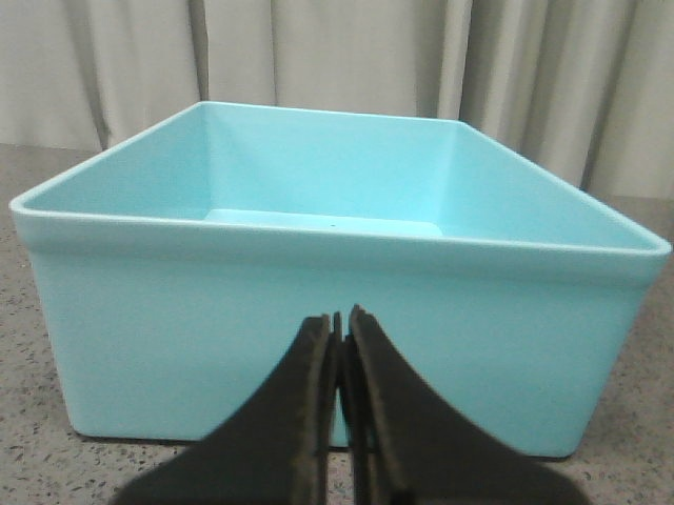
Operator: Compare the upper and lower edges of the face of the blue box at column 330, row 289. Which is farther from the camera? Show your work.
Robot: Normal (right, down, forward): (0.00, 0.47, -0.88)
Result: Lower.
